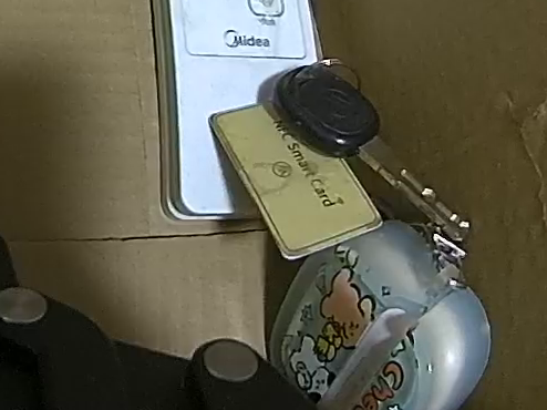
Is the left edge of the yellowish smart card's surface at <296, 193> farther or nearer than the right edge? nearer
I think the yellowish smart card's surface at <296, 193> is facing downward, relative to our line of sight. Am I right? no
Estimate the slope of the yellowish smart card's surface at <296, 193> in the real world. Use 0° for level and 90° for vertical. 27°
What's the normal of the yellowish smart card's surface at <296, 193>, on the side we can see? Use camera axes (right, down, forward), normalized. (0.20, -0.64, -0.74)
